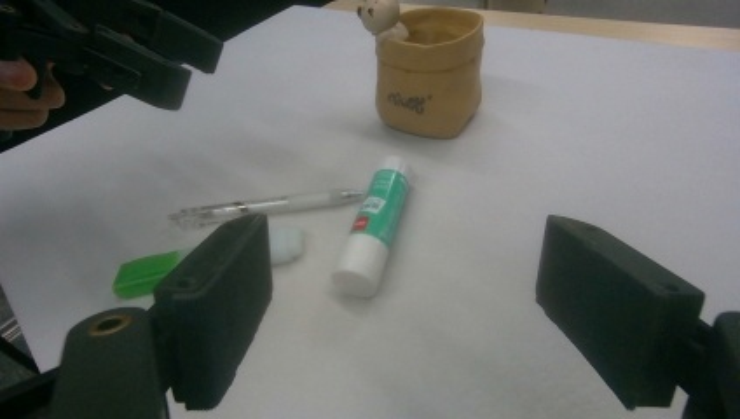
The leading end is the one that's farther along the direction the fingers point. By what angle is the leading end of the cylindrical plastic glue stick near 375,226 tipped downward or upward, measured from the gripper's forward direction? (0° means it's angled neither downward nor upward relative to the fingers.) upward by 30 degrees
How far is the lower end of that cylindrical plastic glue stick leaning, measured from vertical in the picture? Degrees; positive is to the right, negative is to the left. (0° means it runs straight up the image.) -19
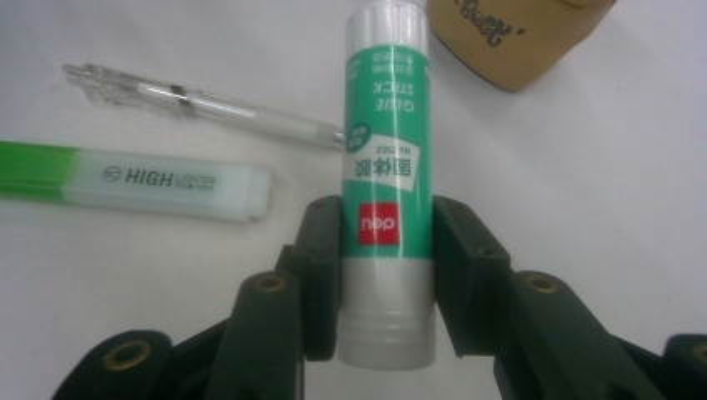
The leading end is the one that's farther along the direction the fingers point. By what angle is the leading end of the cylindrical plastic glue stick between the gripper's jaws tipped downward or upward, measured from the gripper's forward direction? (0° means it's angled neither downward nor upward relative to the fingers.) upward by 62 degrees
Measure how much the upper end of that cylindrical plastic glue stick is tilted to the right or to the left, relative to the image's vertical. 0 degrees
